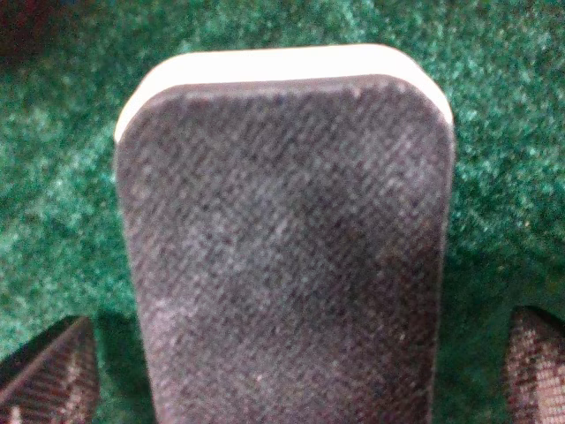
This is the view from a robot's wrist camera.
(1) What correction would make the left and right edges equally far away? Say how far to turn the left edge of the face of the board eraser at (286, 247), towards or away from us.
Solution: turn it 2° away from us
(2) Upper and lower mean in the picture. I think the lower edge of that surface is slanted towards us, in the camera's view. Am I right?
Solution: no
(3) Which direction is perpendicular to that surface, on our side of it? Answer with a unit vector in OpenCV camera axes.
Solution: x=0.02, y=0.37, z=-0.93
